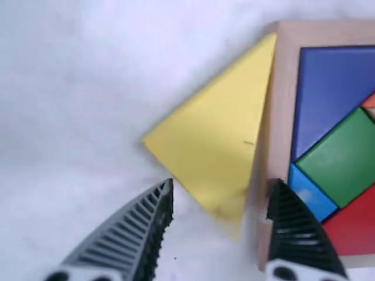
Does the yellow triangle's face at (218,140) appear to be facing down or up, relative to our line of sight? Down
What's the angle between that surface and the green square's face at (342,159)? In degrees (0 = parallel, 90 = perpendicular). 1°
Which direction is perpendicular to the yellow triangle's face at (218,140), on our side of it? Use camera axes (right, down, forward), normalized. [0.04, 0.33, -0.94]
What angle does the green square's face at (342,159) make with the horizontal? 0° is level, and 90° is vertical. 2°
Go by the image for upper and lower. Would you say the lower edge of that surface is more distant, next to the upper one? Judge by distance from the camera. Yep
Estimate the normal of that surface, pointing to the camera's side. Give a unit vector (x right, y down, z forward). [0.03, 0.32, -0.95]
